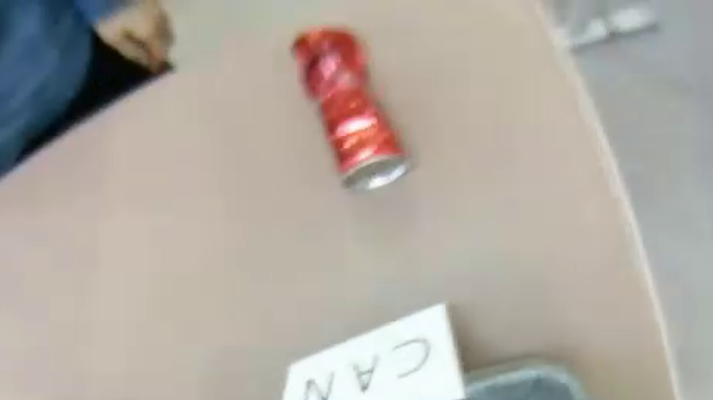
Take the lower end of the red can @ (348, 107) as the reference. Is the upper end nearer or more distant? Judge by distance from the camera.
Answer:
more distant
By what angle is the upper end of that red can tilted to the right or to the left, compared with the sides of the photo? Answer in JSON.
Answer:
{"direction": "left", "degrees": 19}
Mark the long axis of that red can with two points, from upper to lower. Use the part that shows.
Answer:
(320, 27) and (375, 188)
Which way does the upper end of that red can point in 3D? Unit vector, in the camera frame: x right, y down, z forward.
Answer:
[-0.29, -0.91, 0.29]
